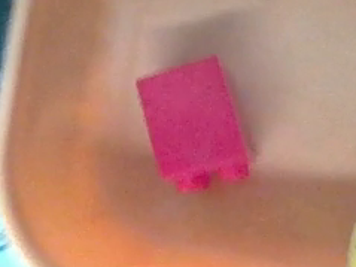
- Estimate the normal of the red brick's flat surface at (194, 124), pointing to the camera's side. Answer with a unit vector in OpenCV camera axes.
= (-0.13, -0.09, -0.99)
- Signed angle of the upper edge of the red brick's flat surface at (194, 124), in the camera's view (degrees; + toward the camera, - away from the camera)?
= -6
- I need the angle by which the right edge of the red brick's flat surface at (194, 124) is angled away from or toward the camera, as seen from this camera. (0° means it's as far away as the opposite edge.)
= toward the camera by 6°
